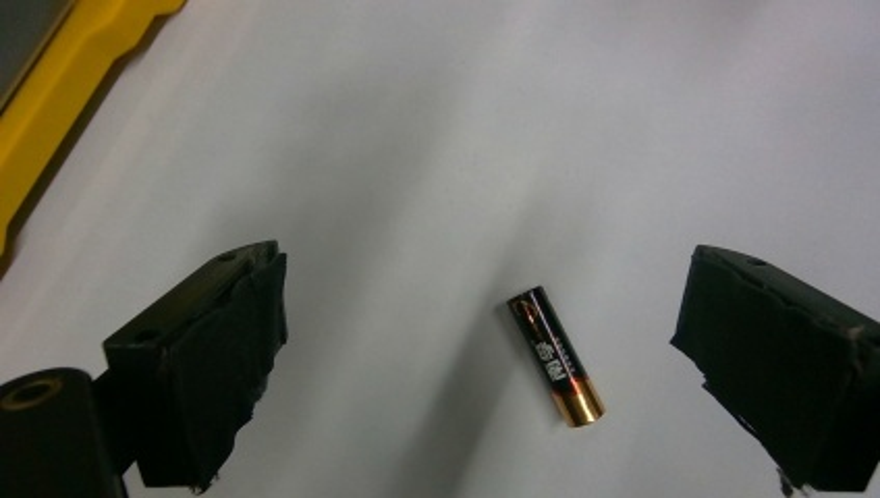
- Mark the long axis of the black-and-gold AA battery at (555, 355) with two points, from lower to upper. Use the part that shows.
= (589, 422) and (523, 293)
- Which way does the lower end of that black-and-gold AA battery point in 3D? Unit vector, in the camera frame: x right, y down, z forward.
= [0.43, 0.89, -0.14]
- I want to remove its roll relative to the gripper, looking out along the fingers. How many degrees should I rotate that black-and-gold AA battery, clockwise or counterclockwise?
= turn it clockwise by 28 deg
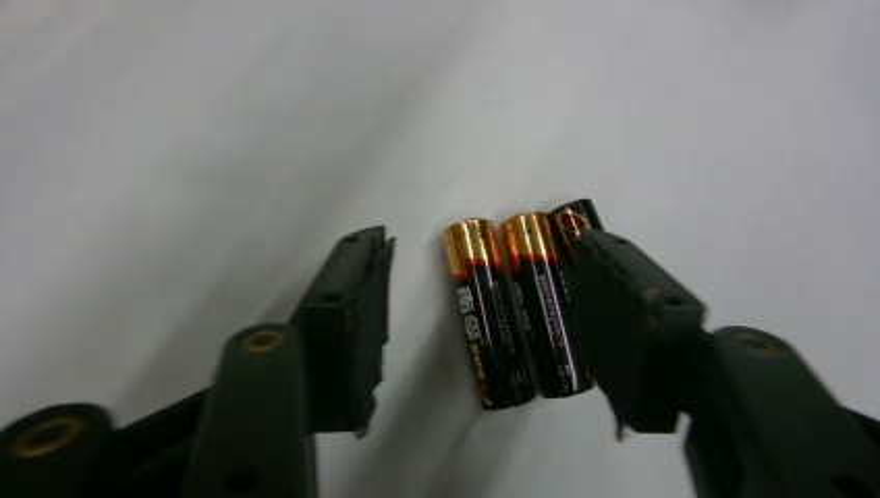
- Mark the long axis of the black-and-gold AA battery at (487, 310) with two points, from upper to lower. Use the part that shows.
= (465, 221) and (510, 406)
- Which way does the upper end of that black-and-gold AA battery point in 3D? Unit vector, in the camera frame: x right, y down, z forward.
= [-0.22, -0.95, 0.22]
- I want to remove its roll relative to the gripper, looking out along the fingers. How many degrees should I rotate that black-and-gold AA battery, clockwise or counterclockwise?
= turn it clockwise by 14 deg
